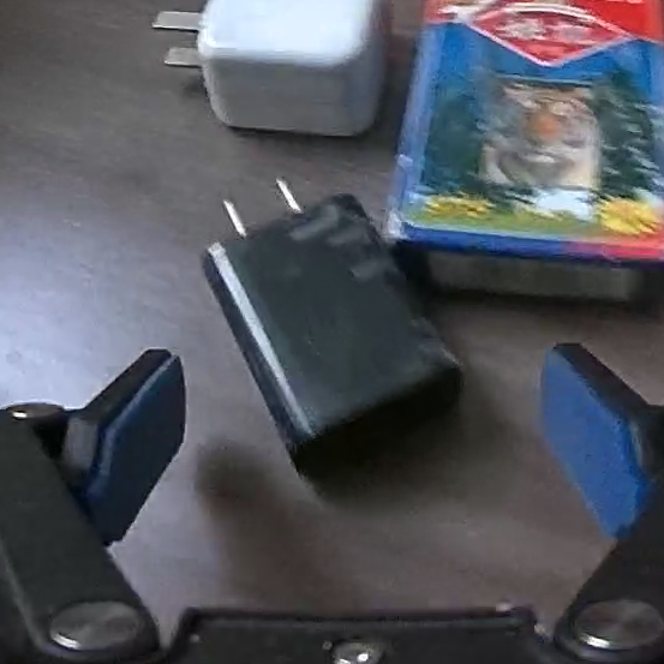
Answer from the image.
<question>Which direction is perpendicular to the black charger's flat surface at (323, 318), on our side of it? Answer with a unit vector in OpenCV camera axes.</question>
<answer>[-0.10, -0.48, -0.87]</answer>
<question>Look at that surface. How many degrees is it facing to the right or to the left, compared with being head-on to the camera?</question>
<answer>to the left by 7°</answer>
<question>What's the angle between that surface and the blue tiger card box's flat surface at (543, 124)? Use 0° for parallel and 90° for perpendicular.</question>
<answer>0°</answer>
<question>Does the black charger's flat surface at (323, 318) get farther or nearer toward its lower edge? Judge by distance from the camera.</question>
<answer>nearer</answer>
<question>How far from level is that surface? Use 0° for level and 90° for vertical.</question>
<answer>0°</answer>
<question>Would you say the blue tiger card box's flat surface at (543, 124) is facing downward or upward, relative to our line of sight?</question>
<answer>upward</answer>
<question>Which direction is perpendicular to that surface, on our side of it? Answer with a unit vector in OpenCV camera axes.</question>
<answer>[-0.10, -0.47, -0.87]</answer>
